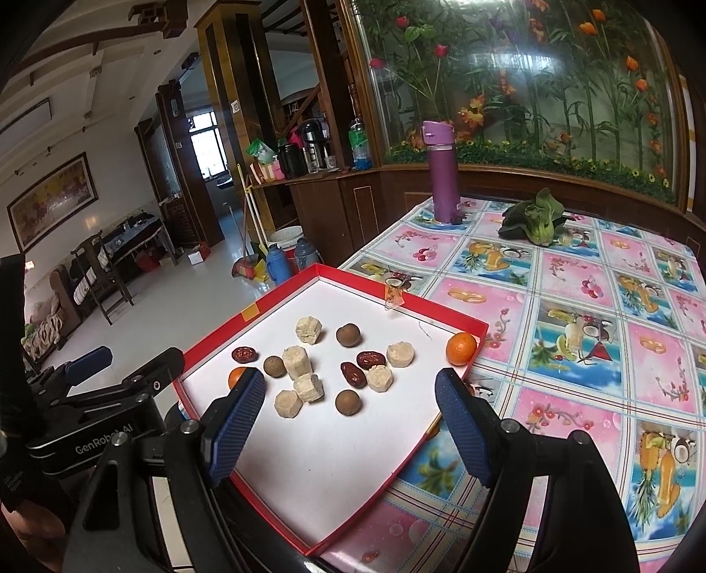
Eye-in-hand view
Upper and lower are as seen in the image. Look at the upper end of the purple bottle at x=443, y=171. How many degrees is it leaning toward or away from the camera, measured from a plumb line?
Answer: 0°
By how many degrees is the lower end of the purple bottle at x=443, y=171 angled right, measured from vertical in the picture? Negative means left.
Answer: 7
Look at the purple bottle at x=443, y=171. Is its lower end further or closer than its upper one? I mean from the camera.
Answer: Further
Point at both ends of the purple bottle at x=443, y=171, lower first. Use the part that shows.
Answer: x=448, y=222 and x=436, y=119
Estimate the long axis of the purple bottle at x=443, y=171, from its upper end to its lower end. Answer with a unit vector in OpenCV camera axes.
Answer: x=0.21, y=0.82, z=0.53
